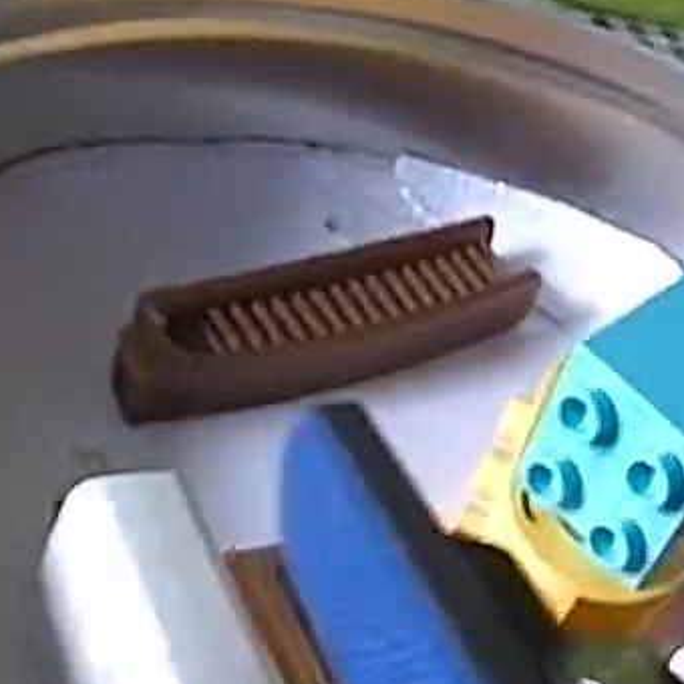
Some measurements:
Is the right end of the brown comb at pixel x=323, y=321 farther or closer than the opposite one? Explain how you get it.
Ends: right x=534, y=262; left x=110, y=373
Axis, left to right (right, down, forward): (0.85, -0.22, 0.48)
Result: Farther.
